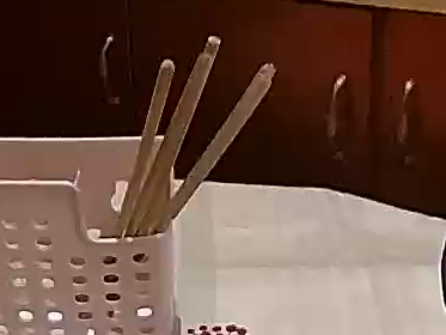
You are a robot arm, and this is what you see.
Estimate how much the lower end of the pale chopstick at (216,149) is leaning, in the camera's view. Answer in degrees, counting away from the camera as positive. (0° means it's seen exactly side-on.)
40

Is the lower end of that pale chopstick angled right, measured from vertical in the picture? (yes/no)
No

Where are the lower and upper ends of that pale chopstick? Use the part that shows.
(156,231) and (274,66)

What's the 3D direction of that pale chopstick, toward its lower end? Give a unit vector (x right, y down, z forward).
(-0.46, 0.62, 0.64)

